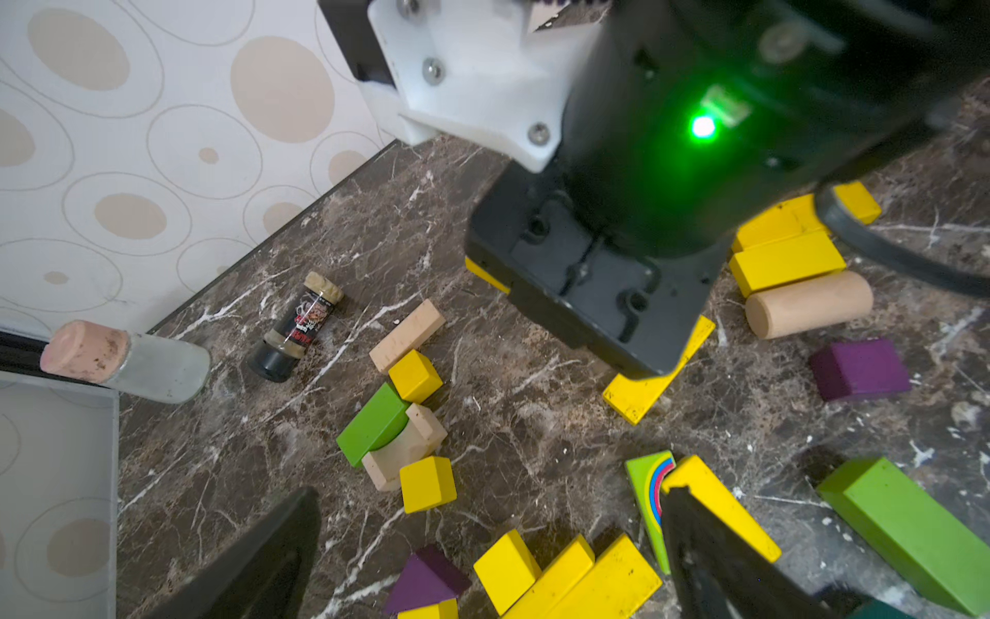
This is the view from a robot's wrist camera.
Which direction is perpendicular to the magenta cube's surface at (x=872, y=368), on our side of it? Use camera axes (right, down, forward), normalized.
[-0.30, -0.37, -0.88]
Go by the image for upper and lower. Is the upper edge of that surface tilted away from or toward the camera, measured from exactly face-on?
away
